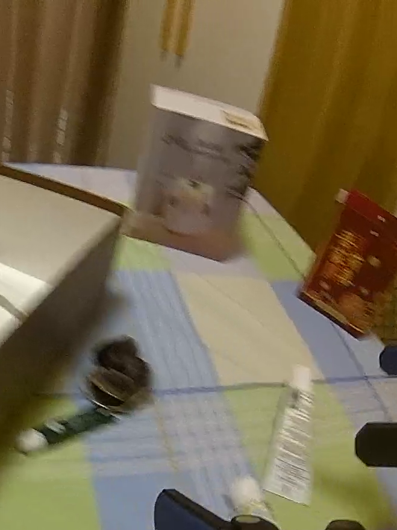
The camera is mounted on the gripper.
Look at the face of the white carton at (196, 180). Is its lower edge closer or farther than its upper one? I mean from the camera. Farther
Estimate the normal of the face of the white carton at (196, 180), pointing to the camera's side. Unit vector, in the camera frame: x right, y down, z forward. x=0.04, y=0.54, z=-0.84
